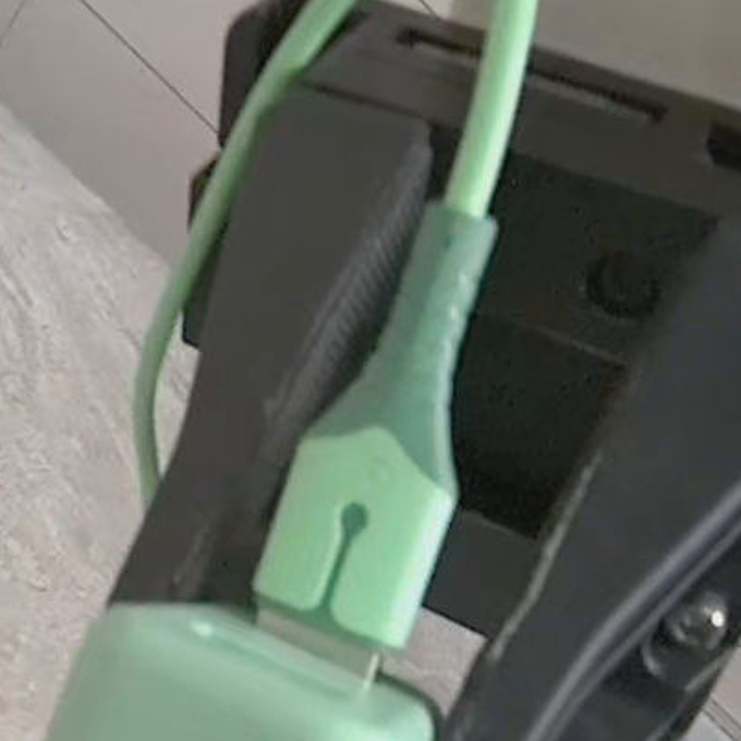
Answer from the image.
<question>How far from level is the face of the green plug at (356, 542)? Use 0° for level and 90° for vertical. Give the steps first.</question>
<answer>Normal (right, down, forward): [-0.06, -0.21, -0.98]
Up: [0.66, -0.61, -0.45]
Result: 58 degrees</answer>
